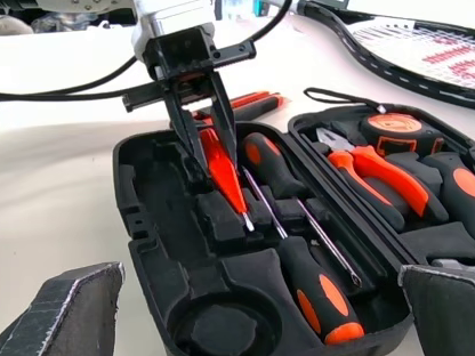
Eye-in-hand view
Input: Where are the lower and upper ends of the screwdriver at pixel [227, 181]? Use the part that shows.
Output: [250, 231] and [204, 129]
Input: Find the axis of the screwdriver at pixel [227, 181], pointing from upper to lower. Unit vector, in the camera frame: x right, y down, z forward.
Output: (0.30, 0.62, -0.73)
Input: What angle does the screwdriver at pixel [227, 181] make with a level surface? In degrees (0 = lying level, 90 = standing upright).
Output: 8°
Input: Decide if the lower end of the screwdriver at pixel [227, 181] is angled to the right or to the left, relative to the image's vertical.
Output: Right
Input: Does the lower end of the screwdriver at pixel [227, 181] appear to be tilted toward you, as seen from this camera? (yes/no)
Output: Yes
